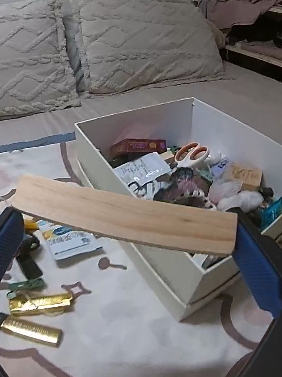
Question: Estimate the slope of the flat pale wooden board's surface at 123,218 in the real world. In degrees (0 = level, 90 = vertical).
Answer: 26°

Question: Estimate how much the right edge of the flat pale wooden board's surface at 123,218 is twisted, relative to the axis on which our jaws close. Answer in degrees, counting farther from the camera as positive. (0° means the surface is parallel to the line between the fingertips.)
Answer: -3

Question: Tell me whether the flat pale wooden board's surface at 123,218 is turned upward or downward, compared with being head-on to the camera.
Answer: Upward

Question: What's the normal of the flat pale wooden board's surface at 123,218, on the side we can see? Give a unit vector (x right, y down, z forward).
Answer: x=0.04, y=-0.37, z=-0.93

